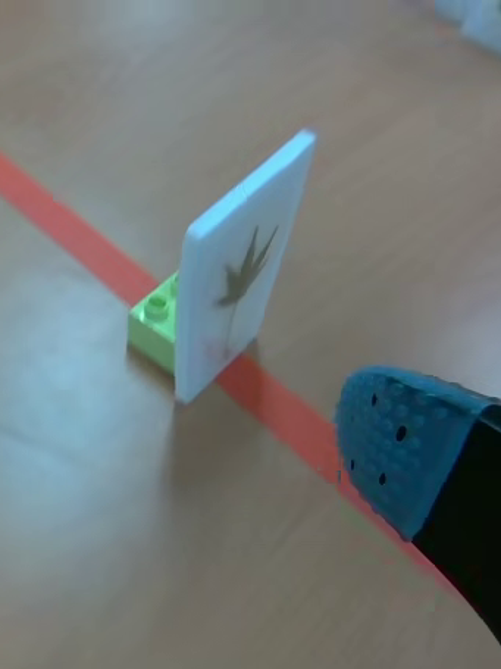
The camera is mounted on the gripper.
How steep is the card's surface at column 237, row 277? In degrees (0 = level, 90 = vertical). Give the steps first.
Normal (right, down, forward): [0.80, 0.53, -0.28]
Up: [0.24, -0.57, -0.78]
Result: 84°
